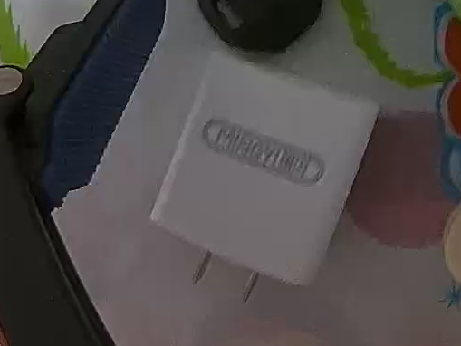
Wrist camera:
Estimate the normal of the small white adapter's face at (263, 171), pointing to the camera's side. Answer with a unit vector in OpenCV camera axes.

[-0.27, 0.18, -0.94]

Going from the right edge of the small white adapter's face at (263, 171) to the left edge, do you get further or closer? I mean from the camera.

Further

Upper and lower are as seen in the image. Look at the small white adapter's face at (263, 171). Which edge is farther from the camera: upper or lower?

The lower edge

